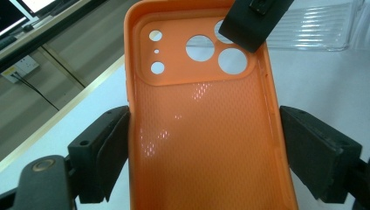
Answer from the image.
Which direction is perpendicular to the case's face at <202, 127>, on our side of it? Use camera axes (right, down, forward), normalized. x=0.00, y=-0.20, z=-0.98
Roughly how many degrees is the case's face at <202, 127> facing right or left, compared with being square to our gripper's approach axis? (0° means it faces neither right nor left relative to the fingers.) 0 deg
